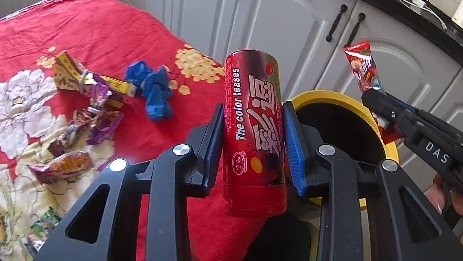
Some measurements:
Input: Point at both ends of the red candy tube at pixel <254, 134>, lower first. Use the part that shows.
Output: <257, 218> and <250, 49>
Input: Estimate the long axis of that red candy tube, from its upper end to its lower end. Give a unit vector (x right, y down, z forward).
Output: (0.00, 0.98, -0.19)
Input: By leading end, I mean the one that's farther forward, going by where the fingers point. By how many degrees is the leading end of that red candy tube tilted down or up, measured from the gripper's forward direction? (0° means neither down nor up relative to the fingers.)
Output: 45 degrees up
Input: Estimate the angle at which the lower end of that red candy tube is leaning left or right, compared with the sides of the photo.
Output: 2 degrees right
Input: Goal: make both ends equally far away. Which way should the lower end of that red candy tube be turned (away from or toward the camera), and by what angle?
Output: Turn it 11 degrees away from the camera
